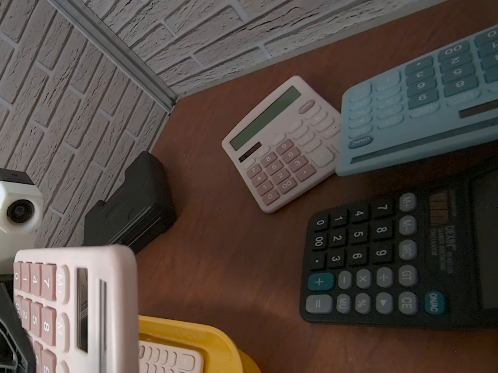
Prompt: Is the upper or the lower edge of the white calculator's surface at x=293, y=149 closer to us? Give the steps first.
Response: Normal (right, down, forward): x=-0.48, y=-0.44, z=-0.76
Result: the lower edge

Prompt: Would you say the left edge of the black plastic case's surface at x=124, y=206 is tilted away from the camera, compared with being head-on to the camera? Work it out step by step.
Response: Normal (right, down, forward): x=-0.53, y=-0.52, z=-0.67
Result: yes

